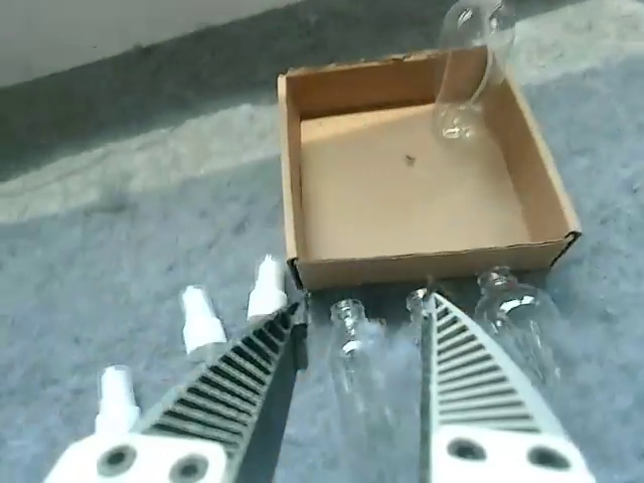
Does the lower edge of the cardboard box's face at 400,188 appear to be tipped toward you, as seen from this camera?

yes

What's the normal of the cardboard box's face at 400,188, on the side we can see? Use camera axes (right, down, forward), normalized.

x=-0.10, y=-0.50, z=-0.86

